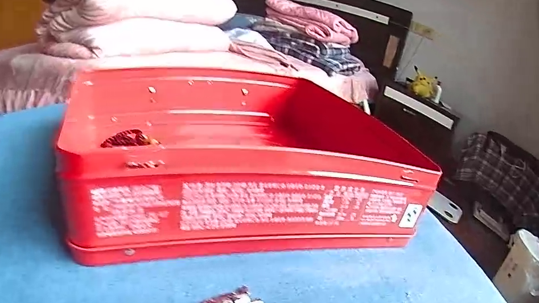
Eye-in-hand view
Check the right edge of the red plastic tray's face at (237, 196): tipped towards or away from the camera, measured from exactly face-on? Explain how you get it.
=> Normal (right, down, forward): x=0.38, y=0.41, z=-0.83
Result: Away
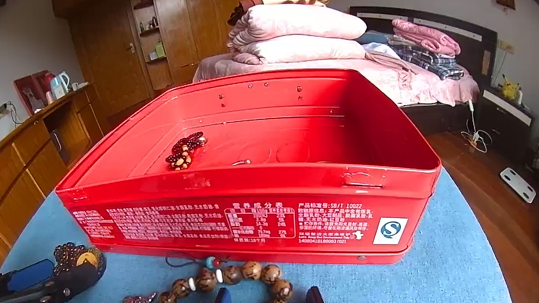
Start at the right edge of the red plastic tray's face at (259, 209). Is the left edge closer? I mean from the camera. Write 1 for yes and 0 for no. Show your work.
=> Normal (right, down, forward): x=-0.12, y=0.48, z=-0.87
Result: 0
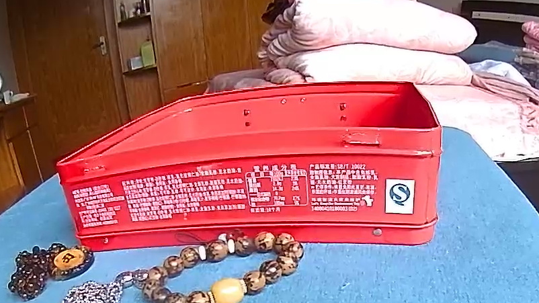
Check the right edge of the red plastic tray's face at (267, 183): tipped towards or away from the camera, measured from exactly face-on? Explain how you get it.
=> Normal (right, down, forward): x=-0.24, y=0.27, z=-0.93
Result: Towards
